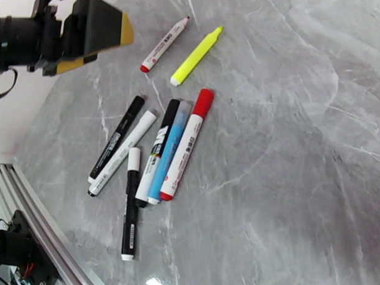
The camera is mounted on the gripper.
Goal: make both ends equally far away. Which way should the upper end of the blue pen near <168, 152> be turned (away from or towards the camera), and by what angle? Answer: turn it towards the camera by 14°
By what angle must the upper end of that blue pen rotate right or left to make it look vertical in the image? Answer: turn it left by 21°
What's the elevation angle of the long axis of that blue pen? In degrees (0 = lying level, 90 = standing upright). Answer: 2°
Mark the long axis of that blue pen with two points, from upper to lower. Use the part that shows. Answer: <188, 102> and <149, 203>
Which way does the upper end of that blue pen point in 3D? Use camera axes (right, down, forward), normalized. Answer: (0.33, -0.90, 0.30)
